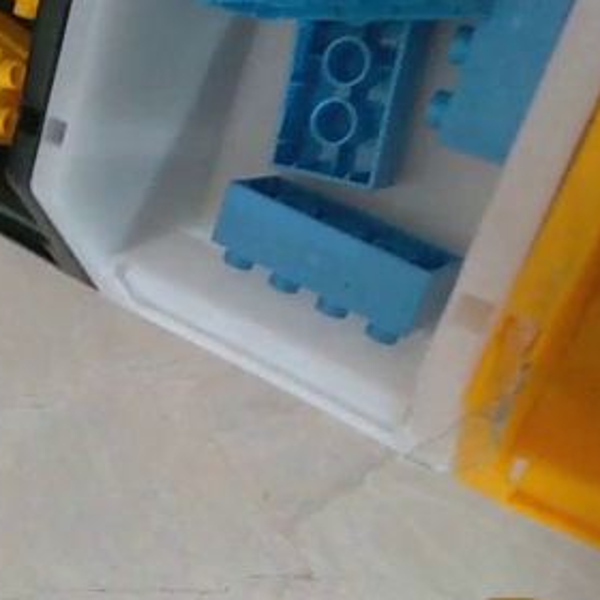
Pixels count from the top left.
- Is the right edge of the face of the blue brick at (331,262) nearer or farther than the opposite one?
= nearer
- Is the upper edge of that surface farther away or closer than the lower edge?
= closer
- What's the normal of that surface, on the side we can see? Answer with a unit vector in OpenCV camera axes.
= (-0.41, 0.17, -0.90)
